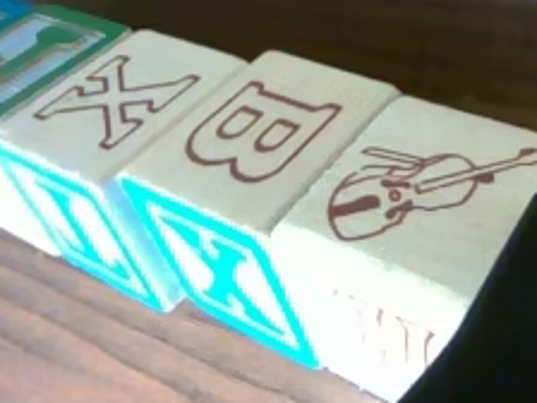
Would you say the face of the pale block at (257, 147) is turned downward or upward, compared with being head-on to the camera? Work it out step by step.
Normal (right, down, forward): (-0.30, -0.68, -0.67)
Result: upward

